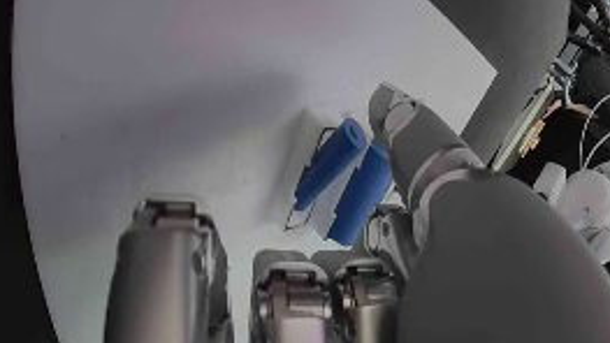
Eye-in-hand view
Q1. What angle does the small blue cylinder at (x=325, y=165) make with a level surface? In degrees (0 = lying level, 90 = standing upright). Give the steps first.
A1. Ends: upper (x=358, y=125); lower (x=293, y=207)
Axis, lower to upper (right, down, forward): (0.55, -0.59, -0.60)
Up: (0.61, 0.60, -0.52)
Result: 17°.

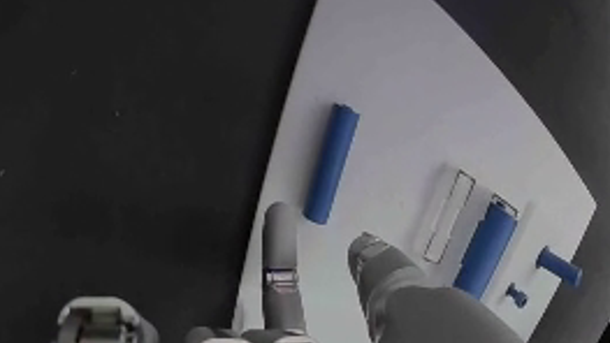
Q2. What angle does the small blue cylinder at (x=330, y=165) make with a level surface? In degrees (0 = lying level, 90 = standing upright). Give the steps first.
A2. Ends: upper (x=348, y=107); lower (x=313, y=222)
Axis, lower to upper (right, down, forward): (0.32, -0.93, -0.18)
Up: (0.29, 0.28, -0.92)
Result: 0°.

